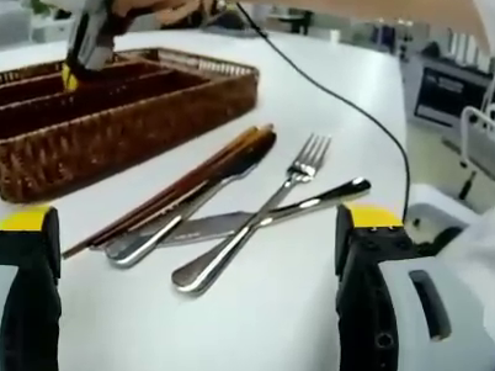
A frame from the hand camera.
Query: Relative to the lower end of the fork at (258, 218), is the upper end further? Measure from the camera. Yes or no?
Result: Yes.
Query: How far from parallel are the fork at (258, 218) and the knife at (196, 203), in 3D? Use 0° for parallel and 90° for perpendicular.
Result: 3°.
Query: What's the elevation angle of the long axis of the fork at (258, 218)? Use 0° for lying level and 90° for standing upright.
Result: 0°.
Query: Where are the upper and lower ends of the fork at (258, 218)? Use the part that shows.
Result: (327, 135) and (179, 290)
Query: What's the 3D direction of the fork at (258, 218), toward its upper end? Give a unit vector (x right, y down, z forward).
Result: x=0.53, y=-0.46, z=0.72
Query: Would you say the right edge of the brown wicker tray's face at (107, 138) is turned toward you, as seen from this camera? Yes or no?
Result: No.
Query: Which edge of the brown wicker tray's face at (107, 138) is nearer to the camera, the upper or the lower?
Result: Upper.
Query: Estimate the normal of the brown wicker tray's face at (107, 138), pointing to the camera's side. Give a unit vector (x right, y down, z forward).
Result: x=0.83, y=0.38, z=-0.42
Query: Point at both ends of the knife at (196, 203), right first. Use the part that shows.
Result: (276, 136) and (110, 261)
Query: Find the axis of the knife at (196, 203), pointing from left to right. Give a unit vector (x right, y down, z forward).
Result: x=0.49, y=-0.48, z=0.73
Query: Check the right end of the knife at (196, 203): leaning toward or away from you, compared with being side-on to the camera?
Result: Away.
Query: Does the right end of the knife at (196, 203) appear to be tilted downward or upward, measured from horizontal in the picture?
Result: Up.
